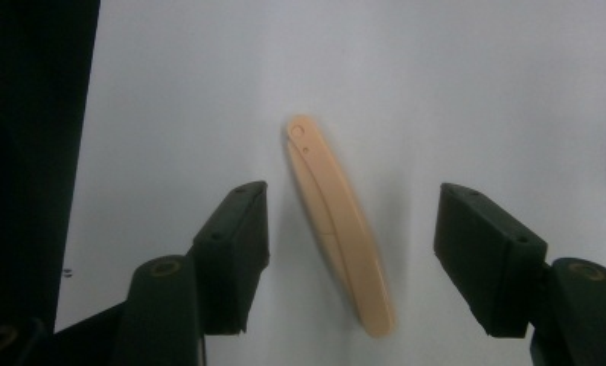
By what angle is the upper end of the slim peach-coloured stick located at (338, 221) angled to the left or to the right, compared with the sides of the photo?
left by 23°

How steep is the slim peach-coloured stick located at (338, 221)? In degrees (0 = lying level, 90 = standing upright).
5°

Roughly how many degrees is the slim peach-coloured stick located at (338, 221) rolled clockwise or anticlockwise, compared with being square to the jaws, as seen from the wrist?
anticlockwise by 25°

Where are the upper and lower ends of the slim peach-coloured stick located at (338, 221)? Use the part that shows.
(293, 116) and (385, 335)

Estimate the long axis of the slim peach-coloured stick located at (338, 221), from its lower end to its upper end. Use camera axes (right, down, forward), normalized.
[-0.38, -0.92, 0.13]

